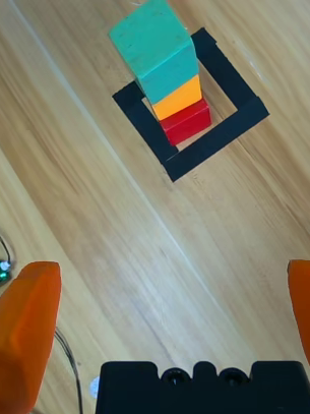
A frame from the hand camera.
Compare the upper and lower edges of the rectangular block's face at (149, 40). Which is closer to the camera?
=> The lower edge
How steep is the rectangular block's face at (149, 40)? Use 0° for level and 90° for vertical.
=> 1 deg
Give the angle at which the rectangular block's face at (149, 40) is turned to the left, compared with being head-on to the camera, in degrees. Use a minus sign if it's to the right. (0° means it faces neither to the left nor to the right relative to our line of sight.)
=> 14
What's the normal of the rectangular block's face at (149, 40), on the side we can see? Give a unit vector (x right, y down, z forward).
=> (-0.20, -0.14, -0.97)
